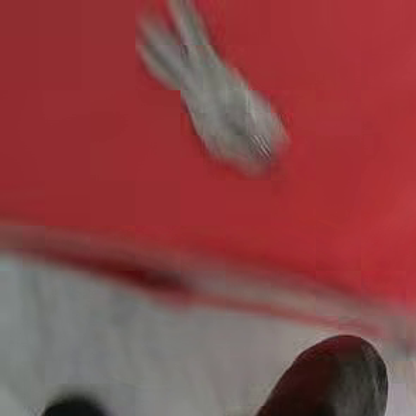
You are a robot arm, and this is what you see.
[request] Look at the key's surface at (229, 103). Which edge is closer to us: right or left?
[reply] The right edge
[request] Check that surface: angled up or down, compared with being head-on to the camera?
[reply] Up
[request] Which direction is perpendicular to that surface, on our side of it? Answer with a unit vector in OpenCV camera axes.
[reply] (-0.28, -0.09, -0.96)
